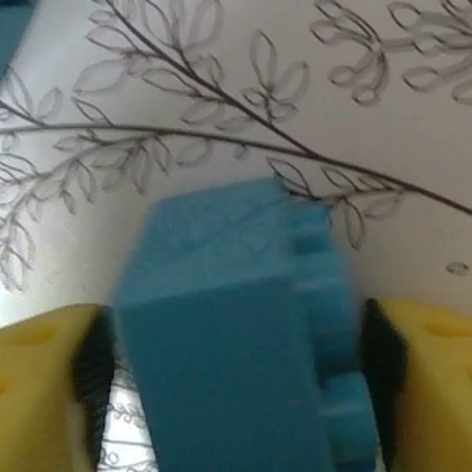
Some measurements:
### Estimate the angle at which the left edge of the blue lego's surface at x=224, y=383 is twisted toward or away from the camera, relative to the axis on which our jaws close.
3 deg away

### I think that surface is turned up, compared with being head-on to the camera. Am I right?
no

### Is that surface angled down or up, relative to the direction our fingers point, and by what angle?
14 deg up

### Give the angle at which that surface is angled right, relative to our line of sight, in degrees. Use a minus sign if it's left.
-4

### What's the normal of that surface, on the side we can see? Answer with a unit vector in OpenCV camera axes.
(-0.04, 0.40, -0.92)

